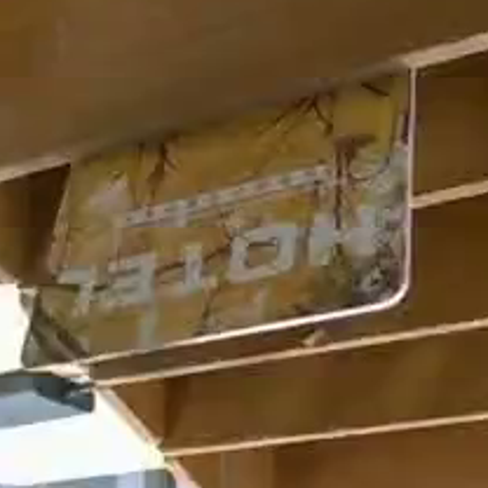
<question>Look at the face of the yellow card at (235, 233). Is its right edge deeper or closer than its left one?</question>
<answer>Closer.</answer>
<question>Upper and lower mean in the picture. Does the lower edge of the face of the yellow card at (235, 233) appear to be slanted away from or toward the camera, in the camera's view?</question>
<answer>Toward the camera.</answer>
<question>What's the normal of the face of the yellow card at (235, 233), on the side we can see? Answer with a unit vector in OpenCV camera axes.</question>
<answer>x=-0.44, y=-0.60, z=-0.67</answer>
